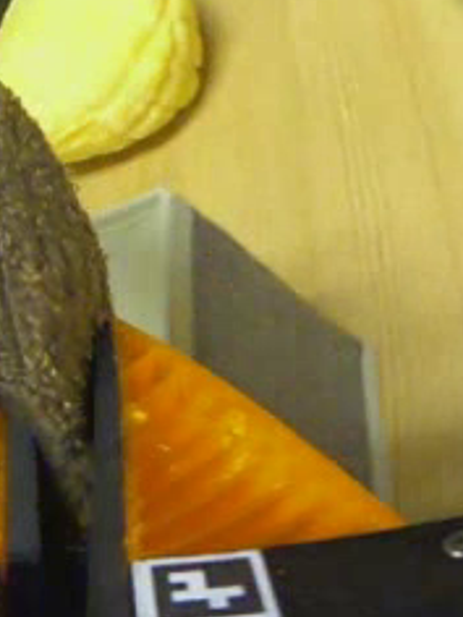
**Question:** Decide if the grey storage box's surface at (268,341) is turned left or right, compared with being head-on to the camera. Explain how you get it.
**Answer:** Normal (right, down, forward): x=0.90, y=-0.22, z=-0.38
Result: right

